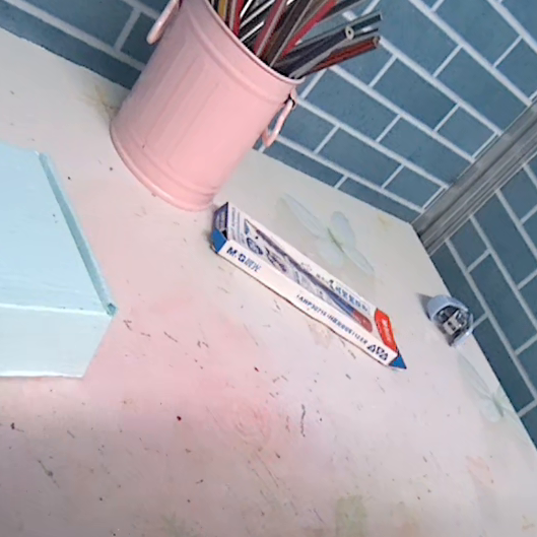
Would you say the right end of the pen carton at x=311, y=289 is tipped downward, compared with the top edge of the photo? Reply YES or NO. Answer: YES
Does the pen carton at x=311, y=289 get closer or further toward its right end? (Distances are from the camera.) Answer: further
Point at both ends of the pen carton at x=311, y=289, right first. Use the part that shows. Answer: x=409, y=360 and x=211, y=217
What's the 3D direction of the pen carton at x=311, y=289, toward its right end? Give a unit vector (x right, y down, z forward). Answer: x=0.78, y=0.50, z=0.37
